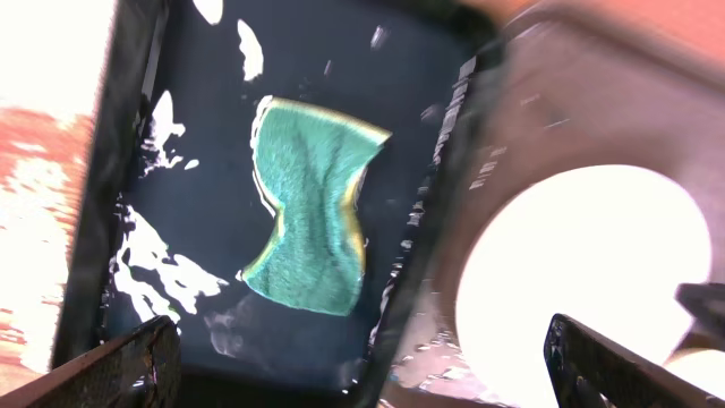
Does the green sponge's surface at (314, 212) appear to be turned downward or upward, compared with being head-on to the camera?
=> downward
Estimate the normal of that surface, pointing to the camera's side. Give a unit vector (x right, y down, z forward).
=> [0.14, 0.23, -0.96]
